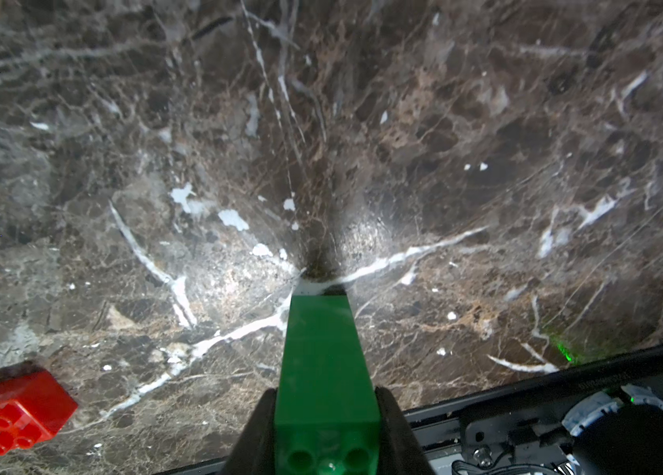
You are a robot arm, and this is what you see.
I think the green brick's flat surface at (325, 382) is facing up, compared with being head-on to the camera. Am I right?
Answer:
Yes.
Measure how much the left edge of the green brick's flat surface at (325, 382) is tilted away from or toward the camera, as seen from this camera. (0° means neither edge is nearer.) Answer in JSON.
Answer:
{"direction": "toward", "degrees": 3}
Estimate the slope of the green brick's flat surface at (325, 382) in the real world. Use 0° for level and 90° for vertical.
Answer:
80 degrees.
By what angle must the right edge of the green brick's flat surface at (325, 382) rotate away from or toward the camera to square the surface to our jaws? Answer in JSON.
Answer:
{"turn": "toward", "degrees": 1}
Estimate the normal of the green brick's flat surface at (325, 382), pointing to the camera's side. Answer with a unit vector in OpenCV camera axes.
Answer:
x=0.04, y=-0.98, z=-0.22
